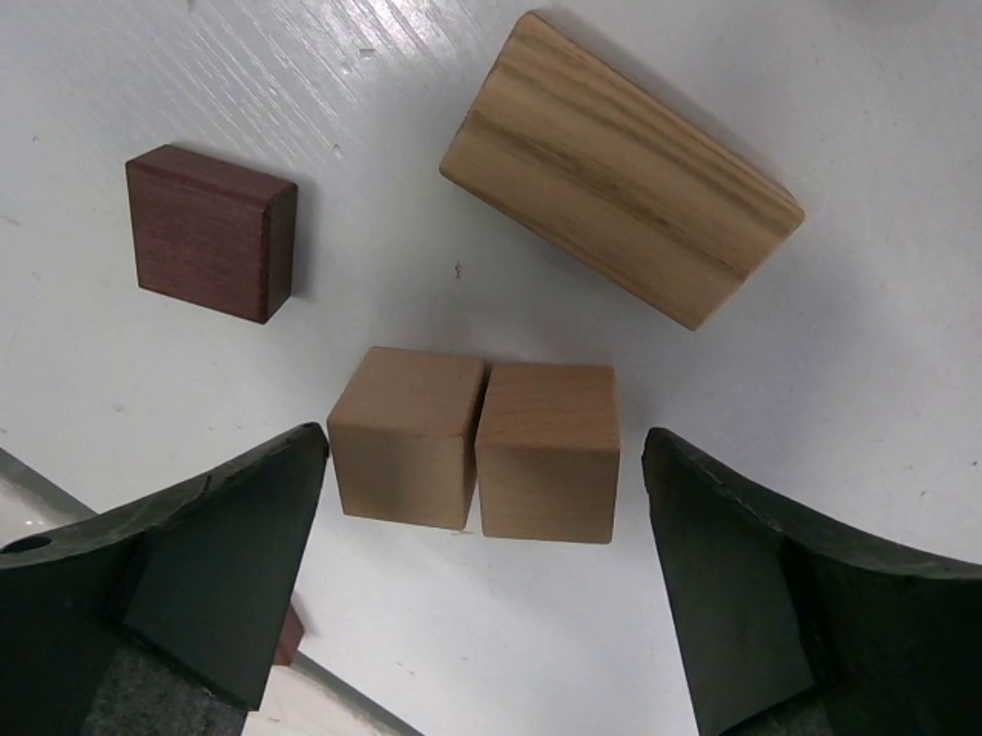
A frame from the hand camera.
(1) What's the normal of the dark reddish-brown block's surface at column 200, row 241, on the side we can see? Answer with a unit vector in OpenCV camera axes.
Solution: (-0.14, 0.56, -0.81)
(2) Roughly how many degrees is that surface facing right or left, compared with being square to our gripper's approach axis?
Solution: Left by 7 degrees
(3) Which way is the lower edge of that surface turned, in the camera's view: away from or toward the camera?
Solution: Away
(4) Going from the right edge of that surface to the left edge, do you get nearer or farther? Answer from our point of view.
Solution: Farther
